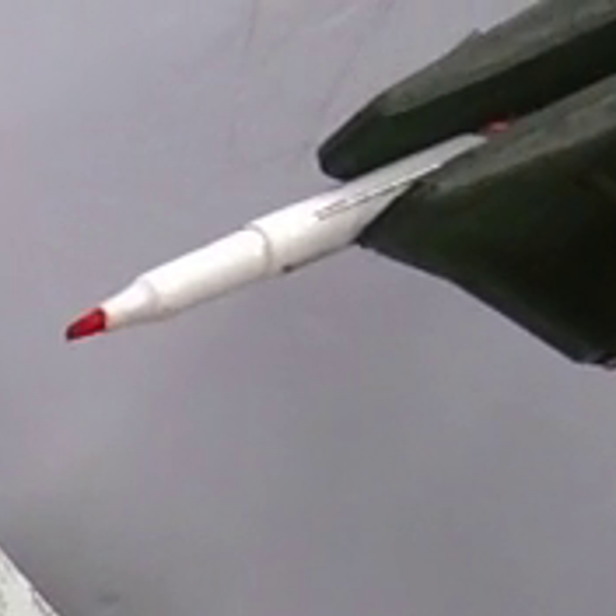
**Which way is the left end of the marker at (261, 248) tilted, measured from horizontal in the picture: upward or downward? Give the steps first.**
Ends: left (68, 338); right (483, 145)
Result: downward

